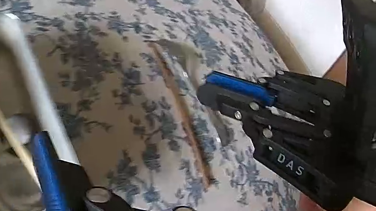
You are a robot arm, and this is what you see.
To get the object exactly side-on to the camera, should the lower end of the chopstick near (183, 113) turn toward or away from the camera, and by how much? Turn it away from the camera by 22°.
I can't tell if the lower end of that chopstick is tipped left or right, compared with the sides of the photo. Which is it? Right.
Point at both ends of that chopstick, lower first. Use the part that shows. (208, 187) and (151, 41)
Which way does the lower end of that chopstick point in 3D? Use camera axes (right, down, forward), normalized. (0.39, 0.84, -0.36)
